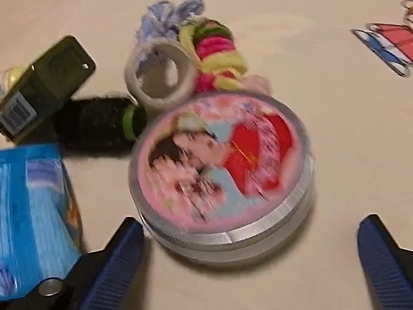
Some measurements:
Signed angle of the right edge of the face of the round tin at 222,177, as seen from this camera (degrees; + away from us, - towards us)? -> -12
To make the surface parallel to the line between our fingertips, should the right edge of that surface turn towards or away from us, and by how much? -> Turn it away from us by 7 degrees.
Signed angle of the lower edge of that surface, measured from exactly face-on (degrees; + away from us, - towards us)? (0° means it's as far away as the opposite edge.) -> -32
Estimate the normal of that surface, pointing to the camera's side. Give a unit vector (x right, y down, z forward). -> x=-0.22, y=-0.57, z=-0.79
